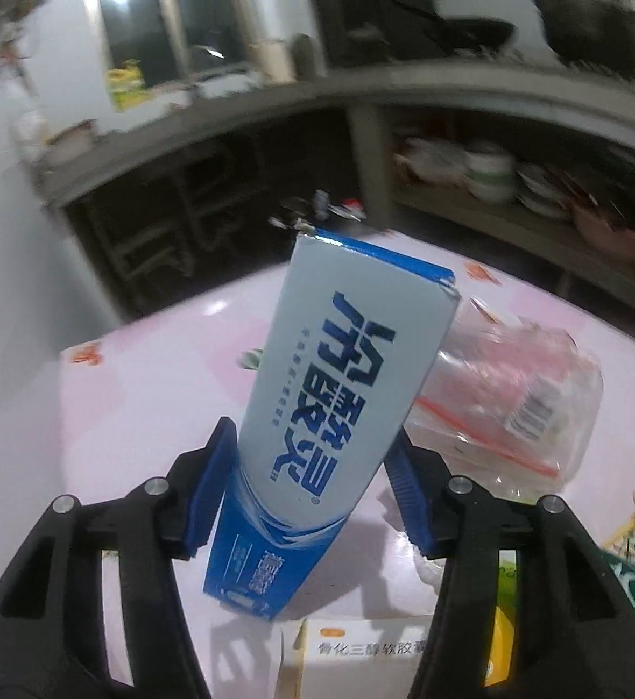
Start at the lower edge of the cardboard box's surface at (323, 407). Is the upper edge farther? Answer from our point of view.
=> no
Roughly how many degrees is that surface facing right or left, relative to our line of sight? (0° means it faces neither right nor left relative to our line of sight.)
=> left by 16 deg
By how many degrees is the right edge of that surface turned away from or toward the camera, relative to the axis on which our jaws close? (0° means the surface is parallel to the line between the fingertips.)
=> toward by 17 deg
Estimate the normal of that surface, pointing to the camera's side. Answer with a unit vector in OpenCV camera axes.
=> [-0.26, 0.25, -0.93]
